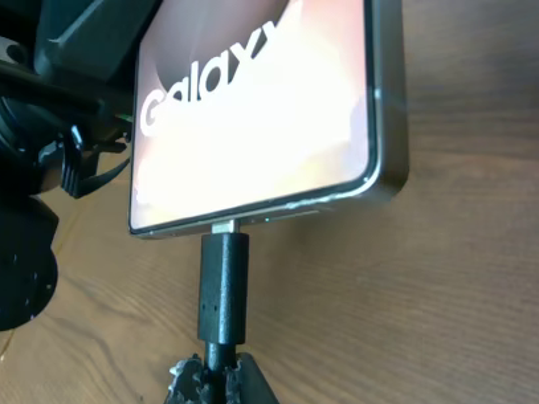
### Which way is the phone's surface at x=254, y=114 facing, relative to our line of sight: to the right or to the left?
To the left

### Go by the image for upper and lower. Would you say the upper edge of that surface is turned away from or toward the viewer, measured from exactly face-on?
Away from the viewer

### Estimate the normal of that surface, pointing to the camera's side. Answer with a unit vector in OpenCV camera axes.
x=-0.69, y=-0.14, z=-0.71

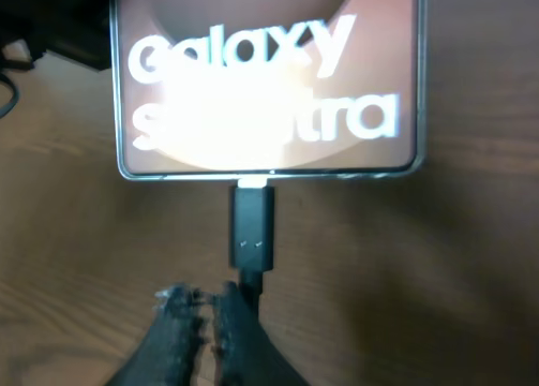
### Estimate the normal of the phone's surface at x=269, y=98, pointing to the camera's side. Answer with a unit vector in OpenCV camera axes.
x=-0.10, y=0.12, z=-0.99

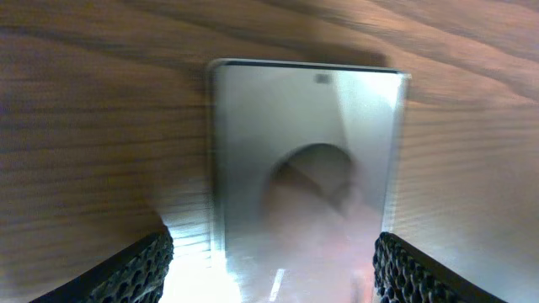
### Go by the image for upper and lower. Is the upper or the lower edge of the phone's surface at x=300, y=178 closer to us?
The upper edge

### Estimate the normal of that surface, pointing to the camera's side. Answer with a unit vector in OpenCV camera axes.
x=0.38, y=0.22, z=-0.90

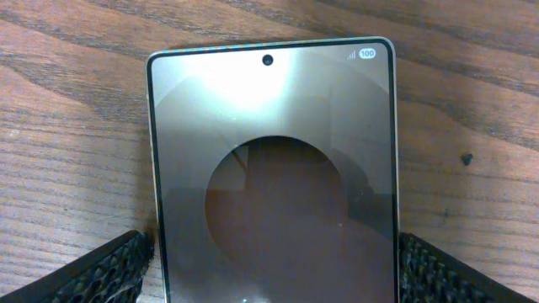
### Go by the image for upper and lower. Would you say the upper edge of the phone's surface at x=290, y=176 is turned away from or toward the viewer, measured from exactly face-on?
Toward the viewer

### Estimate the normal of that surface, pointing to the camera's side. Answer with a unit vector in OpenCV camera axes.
x=-0.01, y=0.10, z=-0.99

